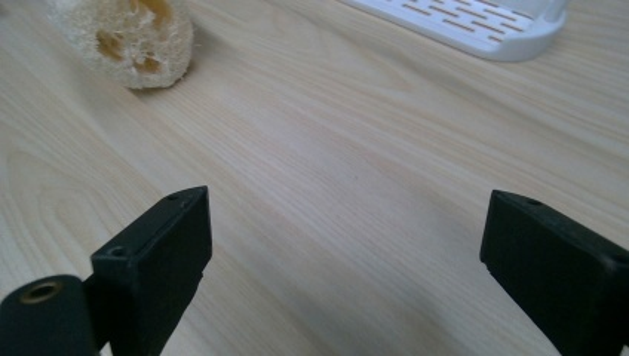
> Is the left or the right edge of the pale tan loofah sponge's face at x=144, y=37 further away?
the right edge
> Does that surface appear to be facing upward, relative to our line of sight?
no
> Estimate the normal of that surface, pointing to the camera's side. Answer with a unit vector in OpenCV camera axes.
x=0.60, y=0.50, z=-0.62
